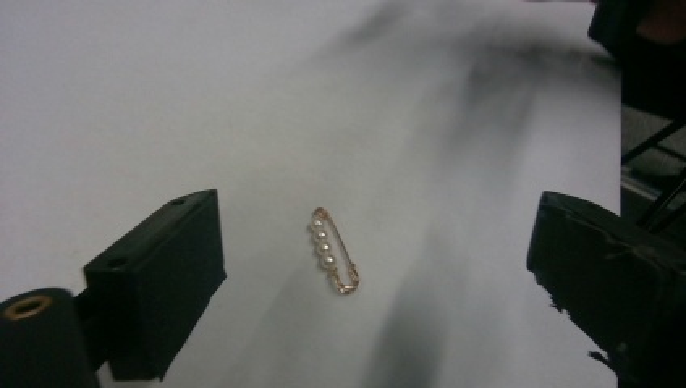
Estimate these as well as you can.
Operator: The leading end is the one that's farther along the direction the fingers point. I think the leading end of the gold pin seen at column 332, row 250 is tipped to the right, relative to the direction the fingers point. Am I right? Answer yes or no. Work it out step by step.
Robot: Ends: upper column 314, row 209; lower column 350, row 293
Axis, lower to upper (right, down, forward): (-0.39, -0.78, 0.49)
Fingers: (0.00, -0.30, 0.95)
Result: no
